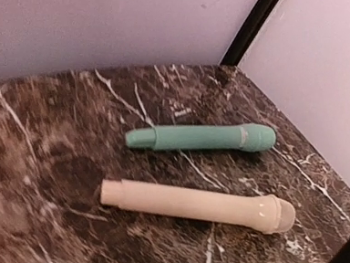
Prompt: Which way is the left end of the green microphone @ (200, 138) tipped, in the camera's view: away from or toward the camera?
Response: Toward the camera.

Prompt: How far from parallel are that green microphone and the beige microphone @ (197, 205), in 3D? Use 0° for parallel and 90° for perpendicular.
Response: 17 deg.

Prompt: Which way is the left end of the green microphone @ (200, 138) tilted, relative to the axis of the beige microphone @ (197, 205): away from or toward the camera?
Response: Toward the camera.

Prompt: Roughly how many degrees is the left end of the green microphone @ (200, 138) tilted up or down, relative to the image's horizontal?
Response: 0 deg.

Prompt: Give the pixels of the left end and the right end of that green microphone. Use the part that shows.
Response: (126, 139) and (275, 139)

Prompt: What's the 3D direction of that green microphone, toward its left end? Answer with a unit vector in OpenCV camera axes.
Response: (-0.92, -0.01, -0.39)

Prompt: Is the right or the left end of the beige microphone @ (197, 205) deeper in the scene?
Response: The right end.

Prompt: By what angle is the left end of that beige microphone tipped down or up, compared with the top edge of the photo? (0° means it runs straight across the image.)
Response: 8 deg up.

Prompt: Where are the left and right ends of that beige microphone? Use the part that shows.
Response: (100, 190) and (294, 218)

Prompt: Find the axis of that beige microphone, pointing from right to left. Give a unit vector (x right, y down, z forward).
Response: (-0.96, -0.21, -0.18)

